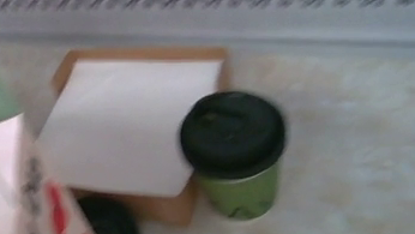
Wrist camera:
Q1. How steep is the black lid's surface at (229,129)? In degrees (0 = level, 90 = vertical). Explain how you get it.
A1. Normal (right, down, forward): (-0.18, -0.63, -0.75)
Up: (-0.14, -0.66, -0.74)
Result: 2 degrees.

